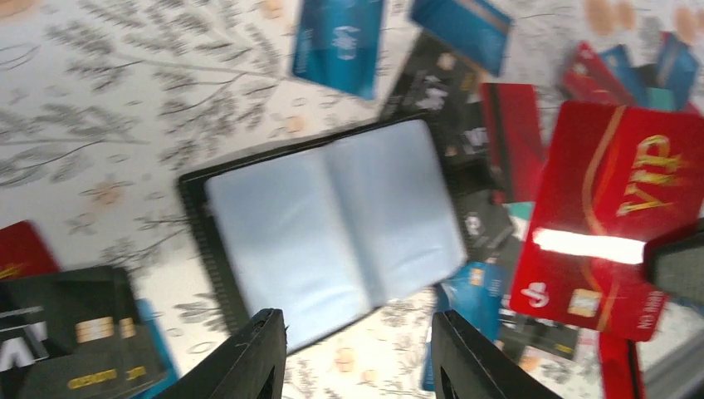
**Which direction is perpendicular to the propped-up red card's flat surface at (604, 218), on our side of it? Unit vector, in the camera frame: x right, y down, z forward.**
[-0.24, 0.18, -0.96]

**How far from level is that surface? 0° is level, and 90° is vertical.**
40°

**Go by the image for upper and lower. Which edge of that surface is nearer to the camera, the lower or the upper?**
the upper edge

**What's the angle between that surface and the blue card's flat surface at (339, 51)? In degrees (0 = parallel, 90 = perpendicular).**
40°

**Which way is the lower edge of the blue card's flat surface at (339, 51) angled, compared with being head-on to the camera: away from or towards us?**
towards us

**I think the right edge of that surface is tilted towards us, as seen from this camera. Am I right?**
no

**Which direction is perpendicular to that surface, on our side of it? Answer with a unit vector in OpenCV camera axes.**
[0.40, -0.07, -0.92]

